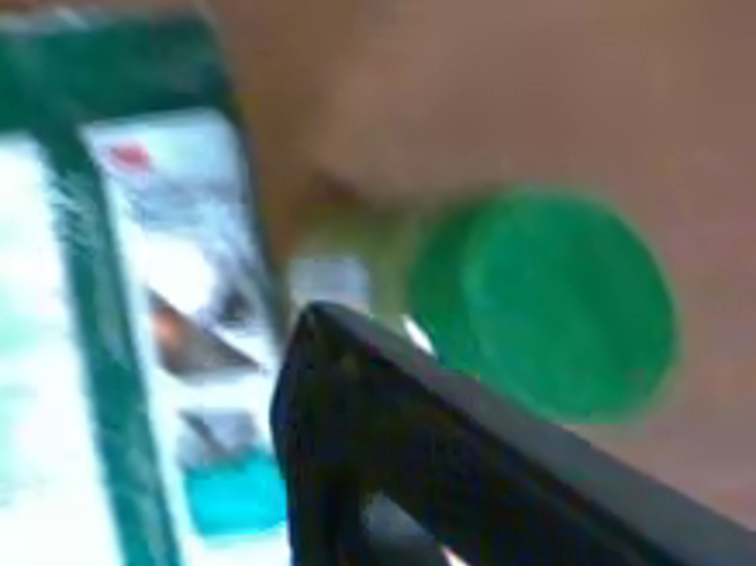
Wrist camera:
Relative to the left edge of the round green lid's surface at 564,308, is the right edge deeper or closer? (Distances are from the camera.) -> deeper
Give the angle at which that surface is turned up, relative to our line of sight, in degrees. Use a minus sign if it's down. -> 3
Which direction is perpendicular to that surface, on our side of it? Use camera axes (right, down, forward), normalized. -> (0.63, -0.04, -0.77)
